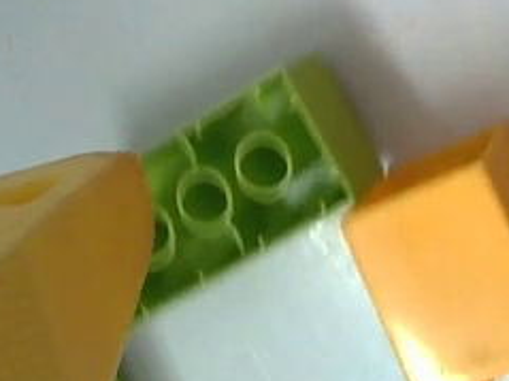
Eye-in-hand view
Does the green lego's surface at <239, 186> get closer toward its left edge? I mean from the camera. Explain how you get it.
Normal (right, down, forward): x=-0.41, y=0.26, z=-0.87
Result: nope
